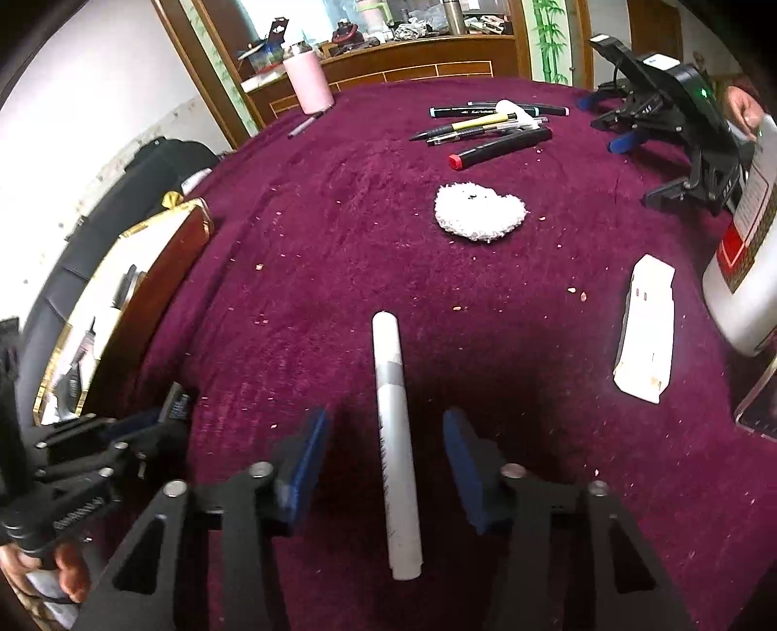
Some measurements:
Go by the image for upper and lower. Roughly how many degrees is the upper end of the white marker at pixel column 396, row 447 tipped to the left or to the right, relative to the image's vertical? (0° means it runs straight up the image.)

to the left by 5 degrees

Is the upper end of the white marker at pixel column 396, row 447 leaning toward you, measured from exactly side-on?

no

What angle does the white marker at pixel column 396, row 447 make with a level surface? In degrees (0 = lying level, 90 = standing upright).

5 degrees

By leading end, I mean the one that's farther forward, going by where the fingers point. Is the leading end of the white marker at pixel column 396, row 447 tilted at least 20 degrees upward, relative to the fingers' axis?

yes

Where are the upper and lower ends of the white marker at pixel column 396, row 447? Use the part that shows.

column 384, row 311 and column 407, row 580

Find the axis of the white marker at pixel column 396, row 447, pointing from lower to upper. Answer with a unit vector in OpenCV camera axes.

[-0.08, -0.76, 0.65]

